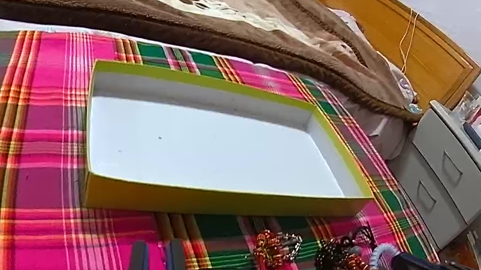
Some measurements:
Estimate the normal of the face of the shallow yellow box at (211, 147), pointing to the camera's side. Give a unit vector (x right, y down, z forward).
[0.44, -0.71, -0.55]

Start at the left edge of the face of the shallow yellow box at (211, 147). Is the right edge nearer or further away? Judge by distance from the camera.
further away

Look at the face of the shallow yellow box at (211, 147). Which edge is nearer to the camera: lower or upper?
the lower edge

